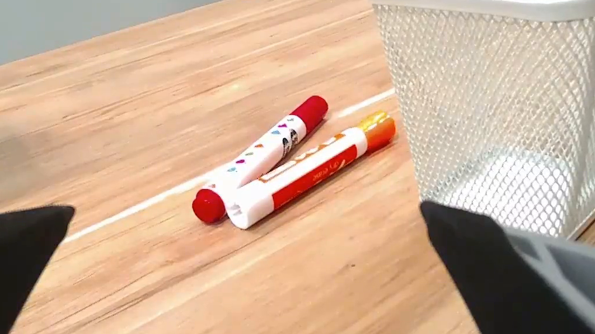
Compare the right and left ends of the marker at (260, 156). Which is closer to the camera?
left

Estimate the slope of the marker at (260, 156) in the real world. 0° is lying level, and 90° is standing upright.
2 deg

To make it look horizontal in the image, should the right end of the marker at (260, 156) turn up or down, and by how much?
turn it 40 deg down

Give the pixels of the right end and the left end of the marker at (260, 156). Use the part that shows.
(326, 101) and (193, 212)

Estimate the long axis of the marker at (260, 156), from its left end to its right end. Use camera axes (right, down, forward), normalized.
x=0.46, y=-0.44, z=0.77

